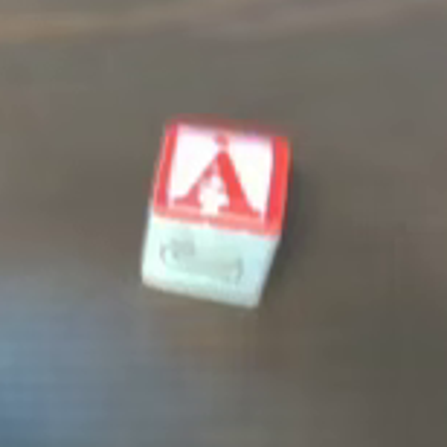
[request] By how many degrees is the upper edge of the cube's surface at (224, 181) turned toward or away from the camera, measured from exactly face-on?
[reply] away from the camera by 38°
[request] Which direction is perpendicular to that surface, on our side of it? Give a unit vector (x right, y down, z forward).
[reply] (0.14, -0.58, -0.80)
